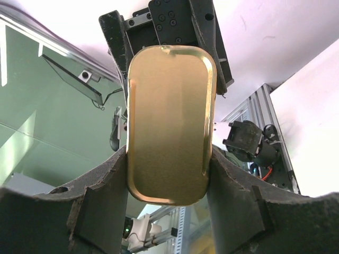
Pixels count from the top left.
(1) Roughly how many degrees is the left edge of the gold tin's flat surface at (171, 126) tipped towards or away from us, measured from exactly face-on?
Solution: Away from us by 2°
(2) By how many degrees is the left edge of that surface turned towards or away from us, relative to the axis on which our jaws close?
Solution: Away from us by 3°
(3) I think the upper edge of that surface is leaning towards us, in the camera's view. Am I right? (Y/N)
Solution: Y
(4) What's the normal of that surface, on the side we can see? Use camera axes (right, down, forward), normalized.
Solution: x=-0.05, y=0.15, z=-0.99
